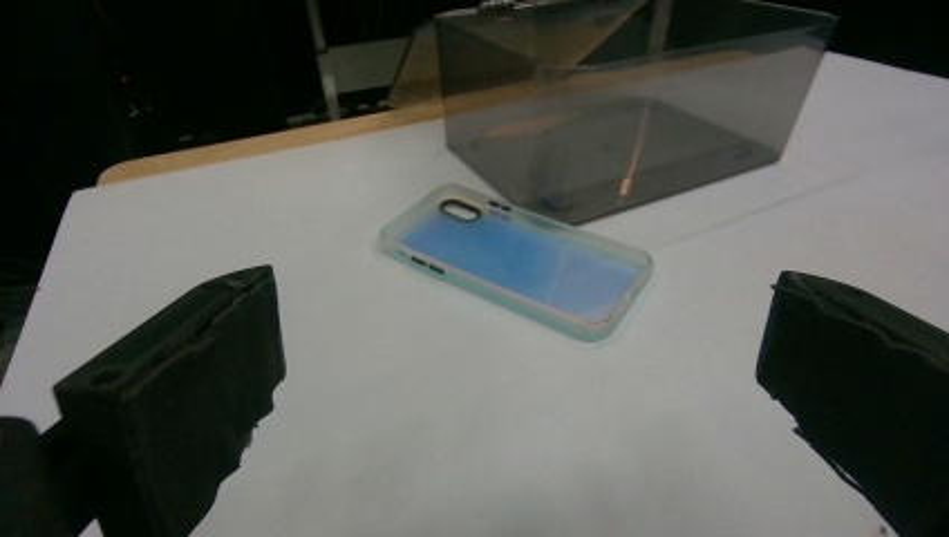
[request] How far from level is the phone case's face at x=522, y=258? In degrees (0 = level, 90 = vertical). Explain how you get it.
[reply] Normal (right, down, forward): (0.00, -0.78, -0.62)
Up: (-0.03, -0.79, -0.61)
Result: 2 degrees
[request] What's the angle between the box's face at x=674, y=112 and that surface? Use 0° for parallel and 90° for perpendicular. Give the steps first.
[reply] Normal (right, down, forward): (0.45, 0.55, -0.71)
Other normal: (0.00, -0.78, -0.62)
Result: 89 degrees
